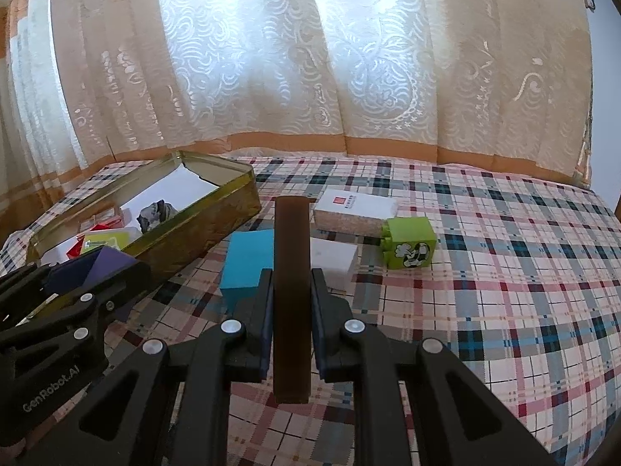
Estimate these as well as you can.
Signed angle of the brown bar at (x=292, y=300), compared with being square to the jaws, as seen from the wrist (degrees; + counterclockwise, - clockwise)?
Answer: 0
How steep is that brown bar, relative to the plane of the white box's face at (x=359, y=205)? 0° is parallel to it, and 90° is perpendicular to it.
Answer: 31°
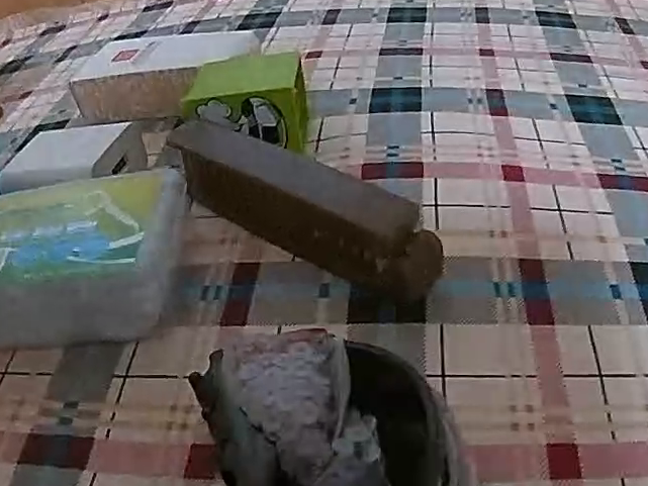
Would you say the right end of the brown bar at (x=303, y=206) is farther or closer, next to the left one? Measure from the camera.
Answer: closer
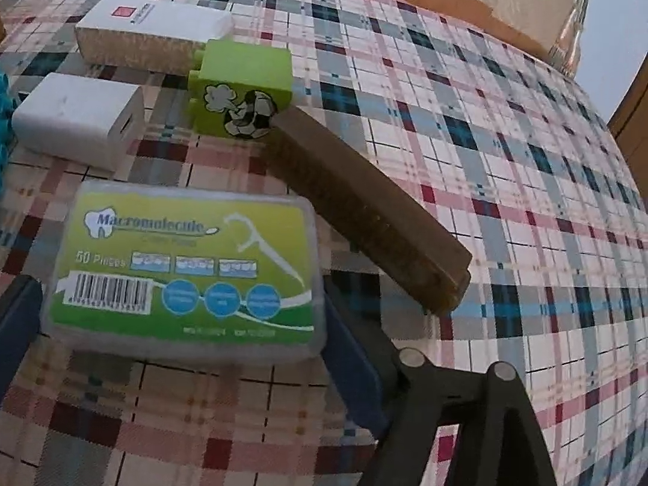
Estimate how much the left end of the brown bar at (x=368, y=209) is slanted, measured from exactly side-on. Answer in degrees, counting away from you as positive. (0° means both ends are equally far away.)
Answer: 2
